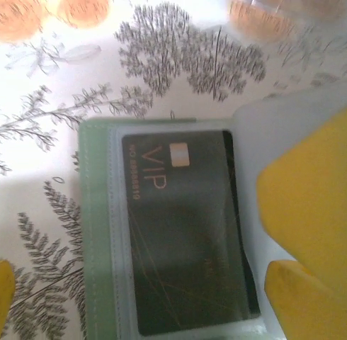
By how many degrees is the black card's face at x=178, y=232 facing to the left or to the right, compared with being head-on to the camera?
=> right by 13 deg
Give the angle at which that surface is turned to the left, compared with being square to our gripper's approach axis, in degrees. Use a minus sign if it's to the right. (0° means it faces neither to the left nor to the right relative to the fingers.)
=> -10
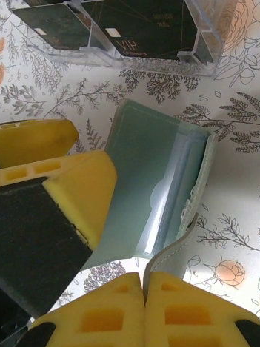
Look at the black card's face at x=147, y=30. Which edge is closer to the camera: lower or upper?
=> upper
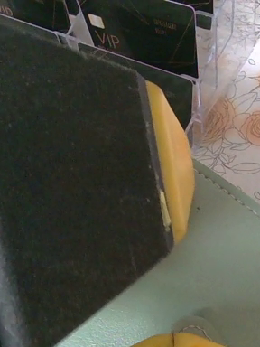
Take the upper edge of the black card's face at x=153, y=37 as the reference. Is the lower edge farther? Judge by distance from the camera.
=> yep
